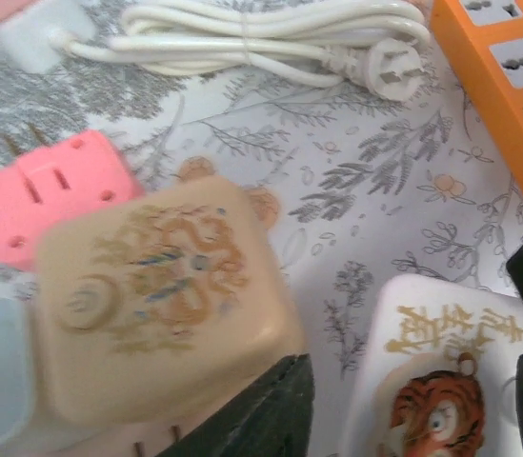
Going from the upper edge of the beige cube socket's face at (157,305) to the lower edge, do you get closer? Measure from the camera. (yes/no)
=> yes
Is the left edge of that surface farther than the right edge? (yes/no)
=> yes
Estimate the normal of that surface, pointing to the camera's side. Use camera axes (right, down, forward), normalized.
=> [-0.20, -0.39, -0.90]
